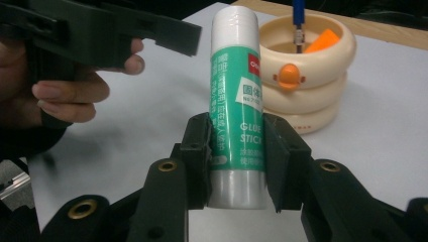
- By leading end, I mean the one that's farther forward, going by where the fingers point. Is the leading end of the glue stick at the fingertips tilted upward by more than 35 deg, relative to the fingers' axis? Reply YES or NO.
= YES
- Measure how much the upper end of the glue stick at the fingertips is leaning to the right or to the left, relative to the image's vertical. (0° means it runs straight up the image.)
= left by 1 deg
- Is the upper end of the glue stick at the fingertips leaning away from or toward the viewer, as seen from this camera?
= away
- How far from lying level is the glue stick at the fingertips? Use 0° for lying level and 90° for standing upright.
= 22 deg
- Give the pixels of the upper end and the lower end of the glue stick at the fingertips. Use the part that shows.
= x=234, y=6 and x=238, y=208
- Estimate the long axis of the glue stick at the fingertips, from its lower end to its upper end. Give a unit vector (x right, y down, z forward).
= [0.02, -0.94, 0.34]
